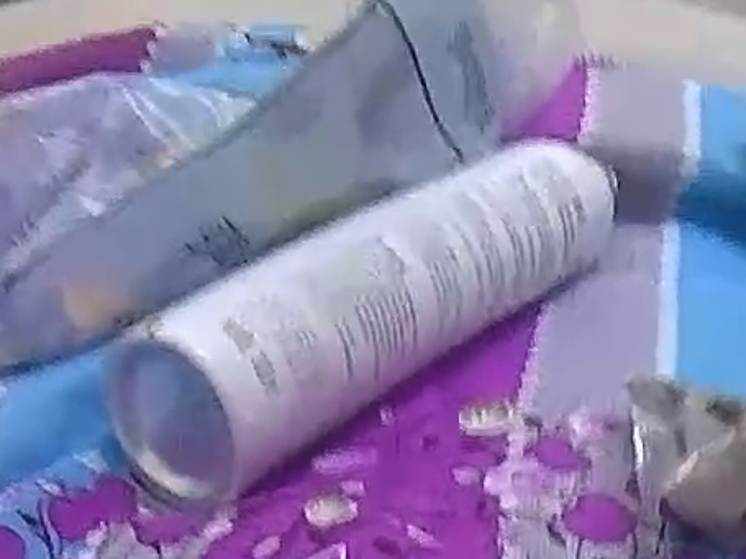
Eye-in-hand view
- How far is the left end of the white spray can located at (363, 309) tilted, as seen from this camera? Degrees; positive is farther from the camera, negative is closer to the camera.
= -45
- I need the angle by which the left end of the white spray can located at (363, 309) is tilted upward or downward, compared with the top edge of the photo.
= 31 degrees down
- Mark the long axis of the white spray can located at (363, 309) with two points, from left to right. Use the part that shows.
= (130, 464) and (610, 177)
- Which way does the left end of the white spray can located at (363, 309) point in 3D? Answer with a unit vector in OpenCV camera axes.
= x=-0.64, y=0.36, z=-0.68
